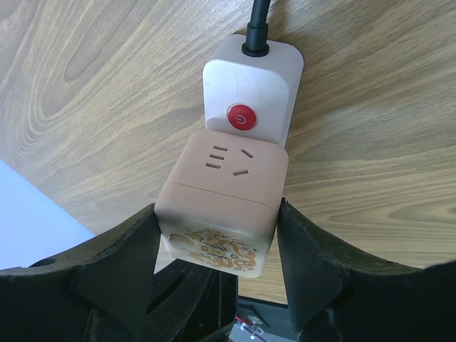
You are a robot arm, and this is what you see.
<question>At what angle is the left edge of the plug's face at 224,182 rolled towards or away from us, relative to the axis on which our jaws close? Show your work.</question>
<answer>Normal (right, down, forward): x=-0.02, y=-0.64, z=-0.77
Line between the fingertips: x=1.00, y=-0.01, z=-0.01
Result: 0°</answer>
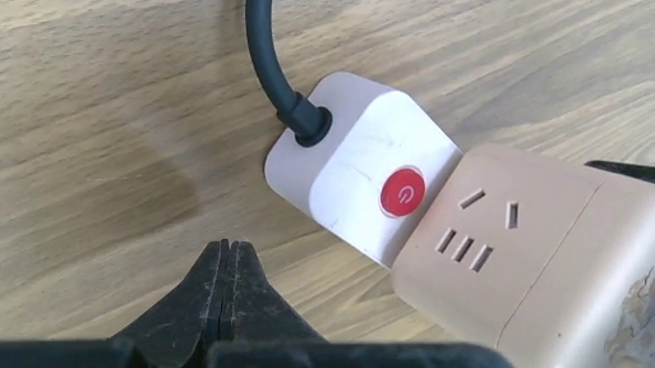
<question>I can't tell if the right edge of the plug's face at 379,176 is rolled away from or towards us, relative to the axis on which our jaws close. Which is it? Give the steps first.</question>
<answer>Normal (right, down, forward): x=0.47, y=0.30, z=-0.83
Line between the fingertips: x=0.99, y=-0.01, z=0.15
Result: Away from us</answer>
